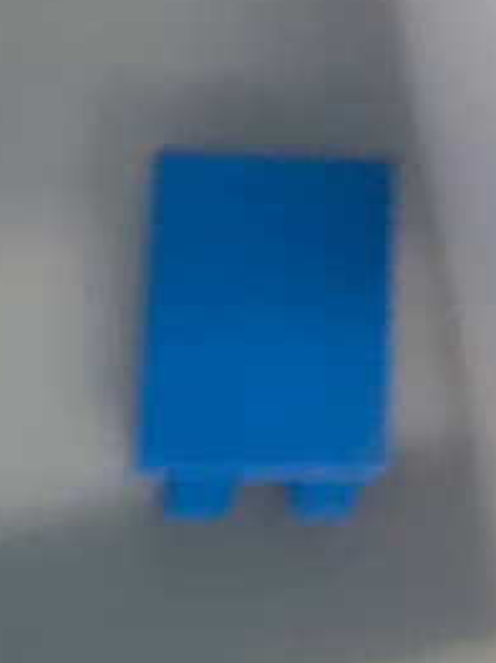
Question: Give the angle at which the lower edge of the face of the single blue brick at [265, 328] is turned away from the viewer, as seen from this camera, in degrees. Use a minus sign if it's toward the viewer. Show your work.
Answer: Normal (right, down, forward): (0.00, -0.03, -1.00)
Result: -2

